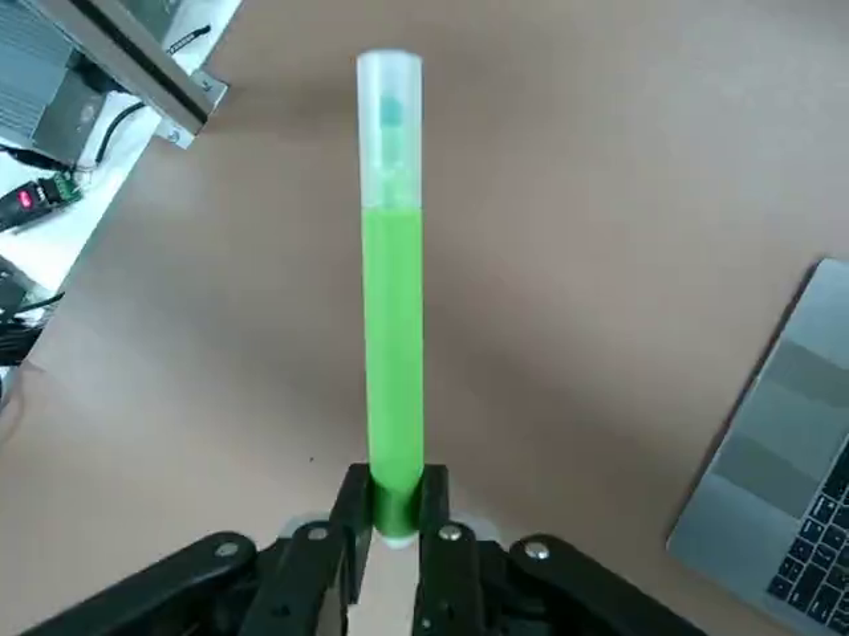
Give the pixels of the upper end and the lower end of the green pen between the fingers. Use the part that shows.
x=390, y=50 and x=397, y=545

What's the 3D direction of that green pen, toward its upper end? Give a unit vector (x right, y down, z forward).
[0.00, -0.98, -0.20]

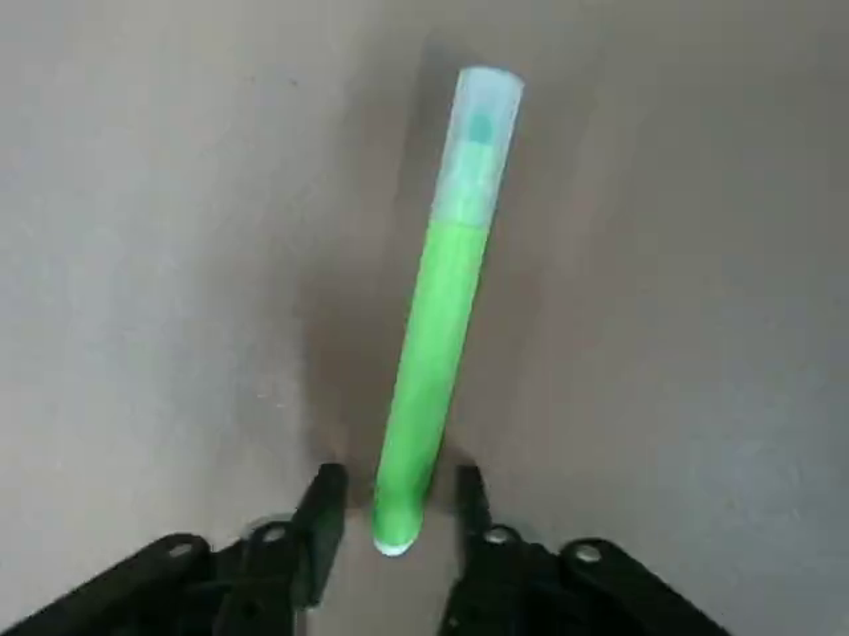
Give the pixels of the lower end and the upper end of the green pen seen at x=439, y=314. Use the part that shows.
x=387, y=554 and x=492, y=68

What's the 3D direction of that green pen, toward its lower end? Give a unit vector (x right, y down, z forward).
[-0.20, 0.95, 0.24]

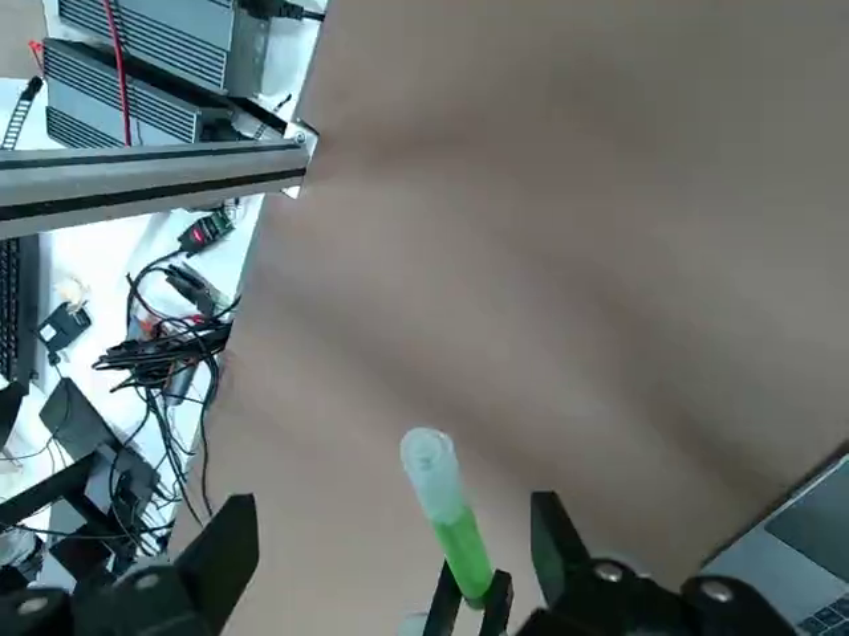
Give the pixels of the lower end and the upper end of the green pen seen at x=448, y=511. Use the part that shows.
x=485, y=605 and x=416, y=427

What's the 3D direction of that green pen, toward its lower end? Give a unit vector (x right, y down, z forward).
[0.27, 0.83, 0.49]

